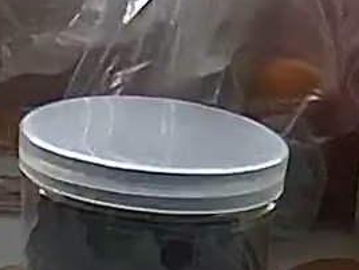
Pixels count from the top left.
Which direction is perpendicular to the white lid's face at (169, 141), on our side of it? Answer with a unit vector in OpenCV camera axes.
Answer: x=0.13, y=-0.93, z=-0.34
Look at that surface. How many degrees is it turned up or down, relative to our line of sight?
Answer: 69 deg up
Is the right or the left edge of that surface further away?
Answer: The right edge
